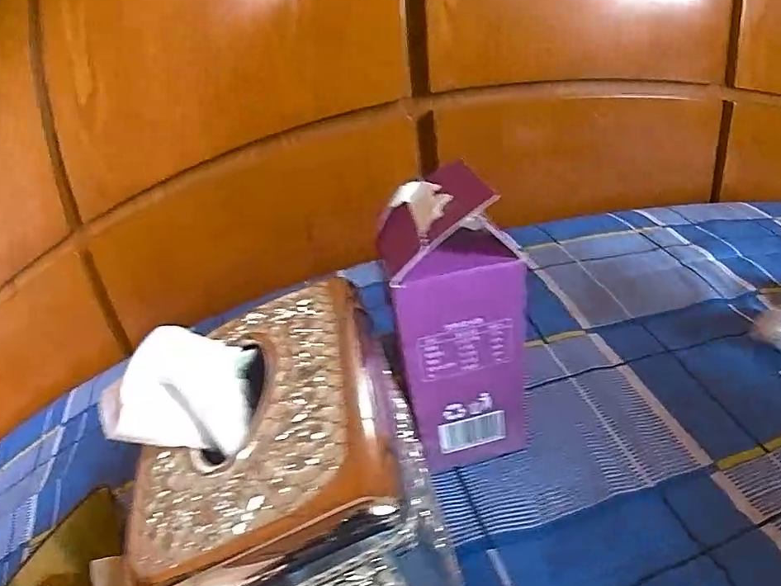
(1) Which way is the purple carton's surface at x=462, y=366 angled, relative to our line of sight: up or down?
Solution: Down.
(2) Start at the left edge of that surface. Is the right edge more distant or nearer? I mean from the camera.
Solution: More distant.
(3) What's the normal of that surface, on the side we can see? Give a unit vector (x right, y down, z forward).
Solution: x=0.13, y=0.40, z=-0.90
